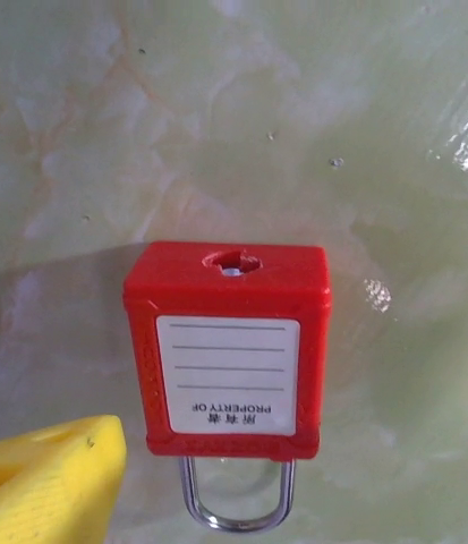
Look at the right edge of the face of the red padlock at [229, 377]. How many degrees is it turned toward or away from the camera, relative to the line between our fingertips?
1 deg away from the camera.
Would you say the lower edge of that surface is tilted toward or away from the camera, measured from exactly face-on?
Away from the camera.
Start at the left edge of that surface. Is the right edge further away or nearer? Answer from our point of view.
Nearer.
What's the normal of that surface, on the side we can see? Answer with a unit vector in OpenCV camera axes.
(-0.14, 0.45, -0.88)
